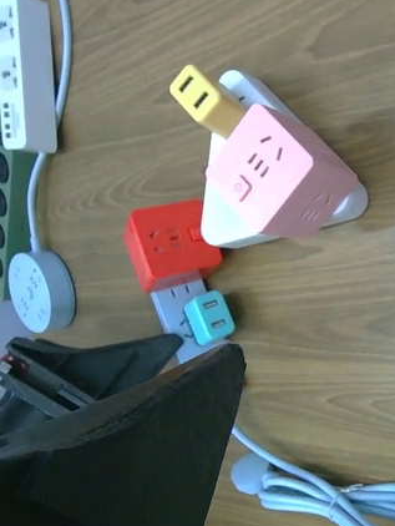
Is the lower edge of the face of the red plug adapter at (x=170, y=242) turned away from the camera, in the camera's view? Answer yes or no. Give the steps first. Normal (right, down, forward): (0.24, -0.19, -0.95)
Result: No.
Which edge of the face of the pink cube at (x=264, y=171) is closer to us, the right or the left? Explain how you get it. Normal (right, down, forward): (-0.69, -0.03, -0.72)
Result: Right.
